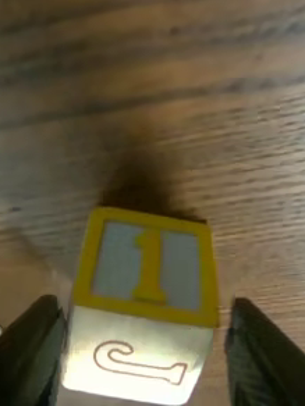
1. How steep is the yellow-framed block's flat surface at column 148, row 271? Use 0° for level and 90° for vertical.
83 degrees
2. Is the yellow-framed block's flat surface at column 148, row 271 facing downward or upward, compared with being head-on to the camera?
up
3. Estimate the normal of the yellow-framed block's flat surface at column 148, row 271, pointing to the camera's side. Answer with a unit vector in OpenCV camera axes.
[0.13, -0.70, -0.70]
